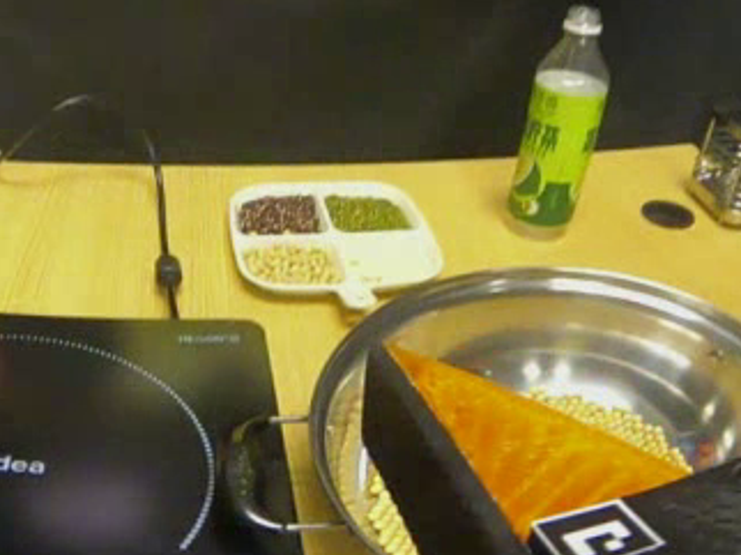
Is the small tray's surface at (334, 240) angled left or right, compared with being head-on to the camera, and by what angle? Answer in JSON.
{"direction": "right", "degrees": 9}

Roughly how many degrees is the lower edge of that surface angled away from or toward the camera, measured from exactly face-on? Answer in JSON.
{"direction": "toward", "degrees": 52}

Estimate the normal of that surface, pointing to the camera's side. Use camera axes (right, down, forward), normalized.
(0.12, -0.75, -0.65)

